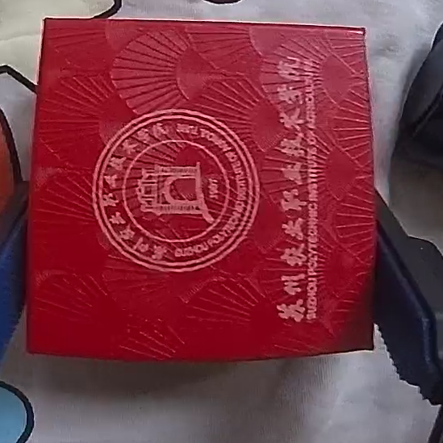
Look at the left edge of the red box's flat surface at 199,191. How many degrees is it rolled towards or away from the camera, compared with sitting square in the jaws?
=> Towards the camera by 3°.
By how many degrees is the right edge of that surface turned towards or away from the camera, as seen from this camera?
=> Away from the camera by 4°.
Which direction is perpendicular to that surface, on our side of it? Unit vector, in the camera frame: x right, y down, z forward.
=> [0.12, 0.02, -0.99]
